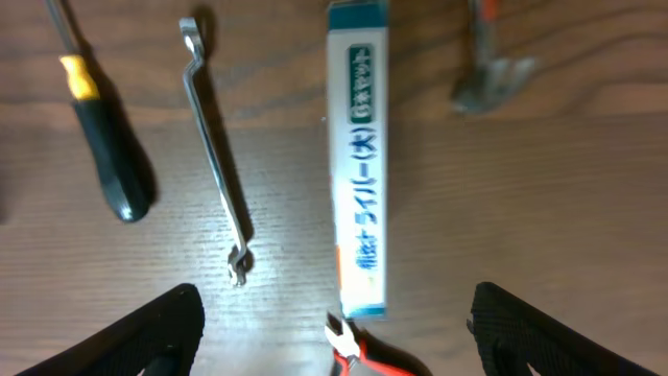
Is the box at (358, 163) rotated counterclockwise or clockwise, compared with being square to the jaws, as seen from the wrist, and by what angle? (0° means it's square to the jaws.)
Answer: 2° counterclockwise
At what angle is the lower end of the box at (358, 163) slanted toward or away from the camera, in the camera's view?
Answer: 17° away
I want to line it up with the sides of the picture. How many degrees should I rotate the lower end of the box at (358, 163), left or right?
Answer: turn it 1° left
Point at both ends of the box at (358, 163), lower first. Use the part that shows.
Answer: (360, 318) and (356, 0)
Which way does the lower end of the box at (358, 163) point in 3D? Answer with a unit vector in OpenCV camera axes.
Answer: x=0.03, y=0.95, z=0.31
